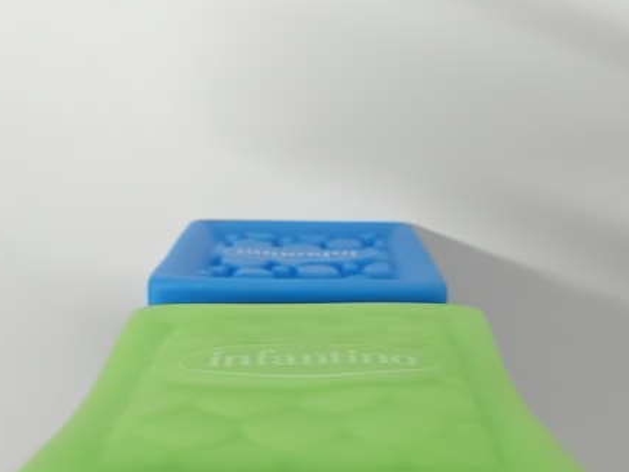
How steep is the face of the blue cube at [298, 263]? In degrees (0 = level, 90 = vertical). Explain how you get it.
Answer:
Normal (right, down, forward): [0.02, -0.97, -0.24]
Up: [0.00, 0.20, -0.98]
Result: 88°.
